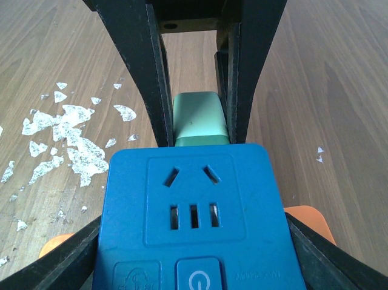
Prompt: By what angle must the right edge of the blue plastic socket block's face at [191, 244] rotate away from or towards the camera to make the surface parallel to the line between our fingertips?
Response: Turn it towards the camera by 2°

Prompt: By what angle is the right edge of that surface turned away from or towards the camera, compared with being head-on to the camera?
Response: Away from the camera by 1°

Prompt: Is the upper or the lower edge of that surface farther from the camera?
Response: The upper edge

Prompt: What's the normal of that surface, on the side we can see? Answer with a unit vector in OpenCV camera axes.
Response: (0.02, -0.56, -0.83)

